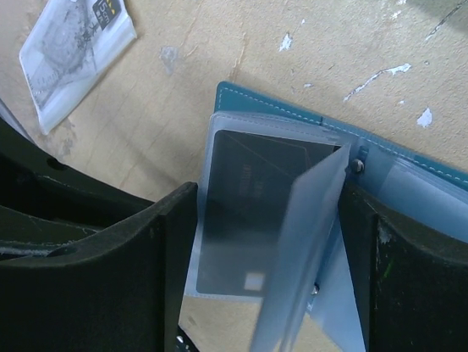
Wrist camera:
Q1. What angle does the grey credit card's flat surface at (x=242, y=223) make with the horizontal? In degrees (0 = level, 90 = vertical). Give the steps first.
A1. Normal (right, down, forward): (-0.13, 0.45, -0.88)
Up: (-0.65, 0.25, -0.72)
Result: 34°

